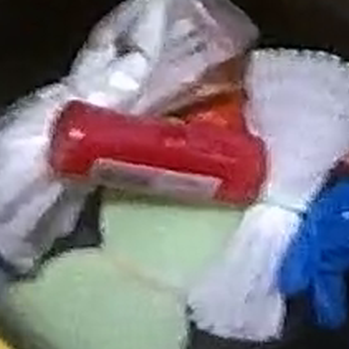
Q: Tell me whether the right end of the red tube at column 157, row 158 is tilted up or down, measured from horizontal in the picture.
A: Down.
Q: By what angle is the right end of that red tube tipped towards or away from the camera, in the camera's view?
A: 25° away.
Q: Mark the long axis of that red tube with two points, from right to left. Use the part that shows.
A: column 264, row 175 and column 51, row 136
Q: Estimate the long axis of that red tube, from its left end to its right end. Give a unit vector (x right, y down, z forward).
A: (0.89, 0.16, 0.43)
